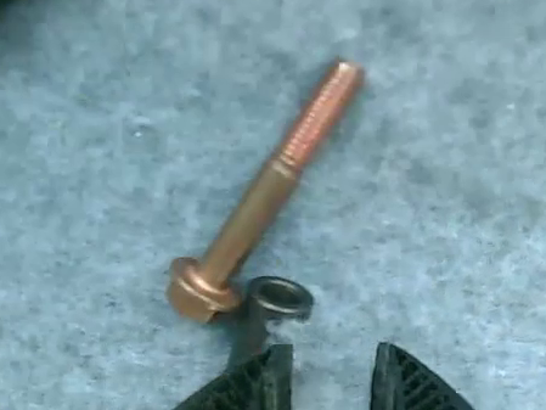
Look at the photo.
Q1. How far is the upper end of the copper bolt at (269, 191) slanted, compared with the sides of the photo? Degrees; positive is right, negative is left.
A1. 34

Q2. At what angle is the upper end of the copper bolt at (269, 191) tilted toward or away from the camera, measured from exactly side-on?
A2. 12 degrees toward the camera

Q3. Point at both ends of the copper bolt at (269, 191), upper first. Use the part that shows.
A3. (354, 63) and (185, 316)

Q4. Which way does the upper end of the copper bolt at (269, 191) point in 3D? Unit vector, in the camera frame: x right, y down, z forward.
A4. x=0.55, y=-0.81, z=-0.22

